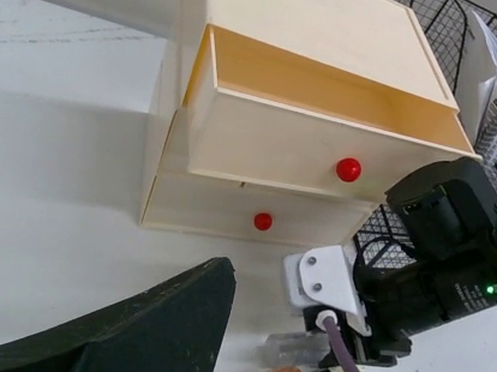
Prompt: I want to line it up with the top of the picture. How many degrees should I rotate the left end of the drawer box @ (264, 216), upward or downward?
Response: Turn it 8 deg down.

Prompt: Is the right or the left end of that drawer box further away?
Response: Right.

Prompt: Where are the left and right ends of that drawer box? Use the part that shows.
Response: (145, 199) and (370, 230)

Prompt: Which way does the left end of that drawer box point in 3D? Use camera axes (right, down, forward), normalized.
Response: x=-0.95, y=-0.16, z=-0.27

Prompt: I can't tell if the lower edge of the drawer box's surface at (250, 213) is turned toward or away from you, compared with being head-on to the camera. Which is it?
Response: Away.

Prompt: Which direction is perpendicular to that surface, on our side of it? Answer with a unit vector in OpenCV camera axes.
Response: x=0.06, y=0.76, z=-0.64

